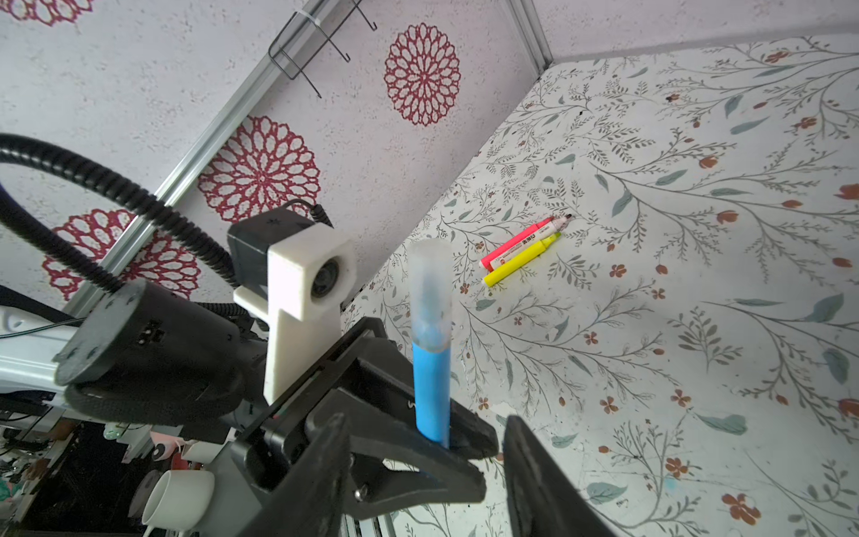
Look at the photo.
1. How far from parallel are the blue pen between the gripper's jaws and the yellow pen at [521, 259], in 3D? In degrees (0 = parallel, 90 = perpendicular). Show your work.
Ends: upper [431, 239]; lower [432, 447]
Axis, lower to upper (right, down, forward): x=-0.01, y=-0.89, z=-0.47
Other ends: right [560, 233]; left [485, 283]
Other axis, left to right: x=0.78, y=-0.53, z=-0.32
Result: 52 deg
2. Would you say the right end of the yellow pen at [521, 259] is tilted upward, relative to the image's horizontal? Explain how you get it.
Ends: right [560, 233]; left [485, 283]
Result: Yep
